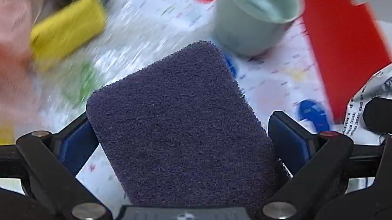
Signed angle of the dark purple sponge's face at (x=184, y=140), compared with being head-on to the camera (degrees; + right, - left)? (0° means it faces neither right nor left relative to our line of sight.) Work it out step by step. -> Normal (right, down, forward): (0.10, -0.21, -0.97)
Result: 4
